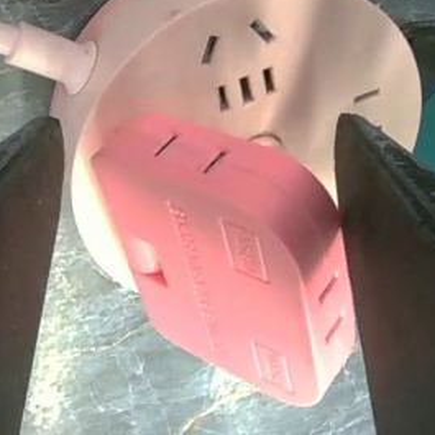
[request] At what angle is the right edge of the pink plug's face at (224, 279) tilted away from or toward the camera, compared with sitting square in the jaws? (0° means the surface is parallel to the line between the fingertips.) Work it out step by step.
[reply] Normal (right, down, forward): [-0.65, 0.53, -0.54]
Line between the fingertips: [1.00, -0.01, 0.02]
Result: Toward by 42 degrees
